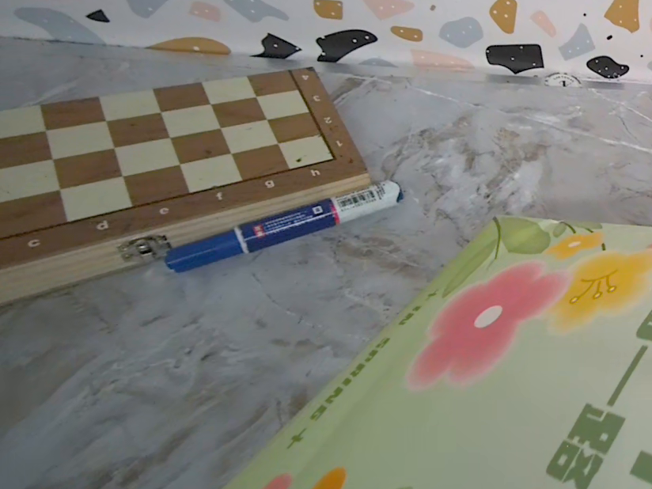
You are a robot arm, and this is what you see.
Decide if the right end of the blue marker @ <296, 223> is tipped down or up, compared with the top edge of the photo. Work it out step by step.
Ends: right <400, 191>; left <166, 263>
Result: up
